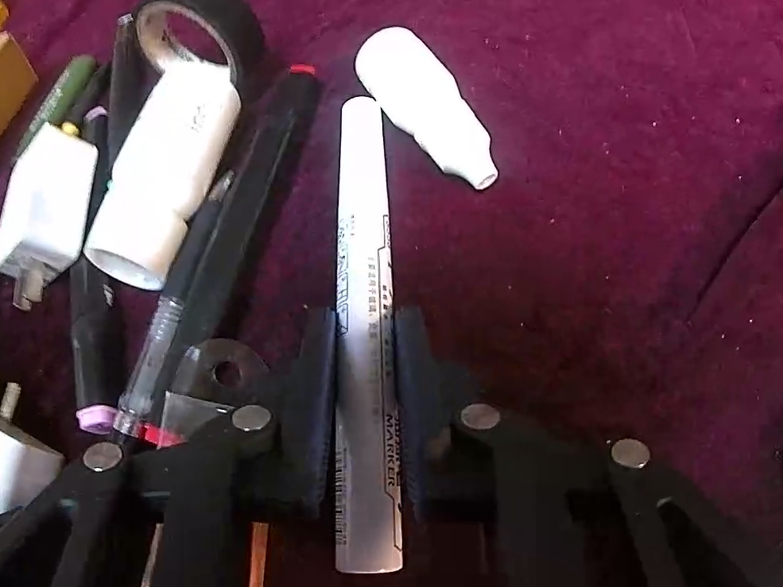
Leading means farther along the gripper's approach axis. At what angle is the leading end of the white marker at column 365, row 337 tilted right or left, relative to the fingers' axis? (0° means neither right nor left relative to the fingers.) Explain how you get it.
Ends: upper column 360, row 97; lower column 371, row 573
Axis, lower to upper (right, down, forward): x=-0.05, y=-0.87, z=0.48
Fingers: x=-0.05, y=-0.45, z=0.89
Result: 1 degree left

